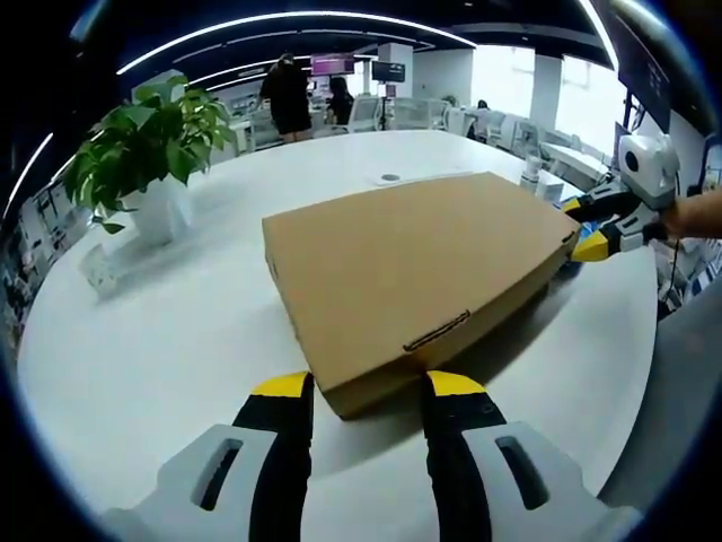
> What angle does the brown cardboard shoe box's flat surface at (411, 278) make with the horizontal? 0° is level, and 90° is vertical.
0 degrees.
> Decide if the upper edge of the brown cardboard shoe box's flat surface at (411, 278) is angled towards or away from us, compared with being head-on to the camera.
Away from us.
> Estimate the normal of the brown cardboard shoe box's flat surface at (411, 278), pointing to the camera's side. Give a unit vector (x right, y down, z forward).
[-0.04, -0.73, -0.68]
